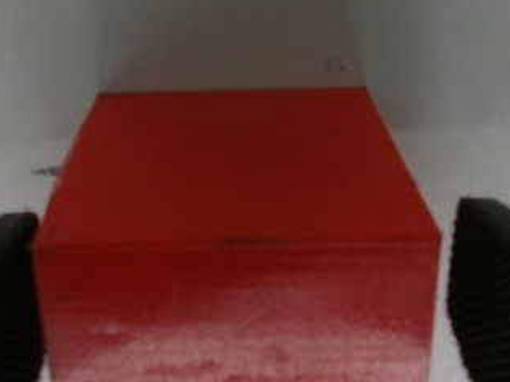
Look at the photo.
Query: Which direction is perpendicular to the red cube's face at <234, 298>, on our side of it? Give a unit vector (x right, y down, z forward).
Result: (0.07, 0.47, -0.88)
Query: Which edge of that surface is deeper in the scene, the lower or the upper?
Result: the lower edge
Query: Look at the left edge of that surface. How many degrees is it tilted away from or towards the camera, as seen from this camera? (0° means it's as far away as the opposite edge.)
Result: towards the camera by 3 degrees
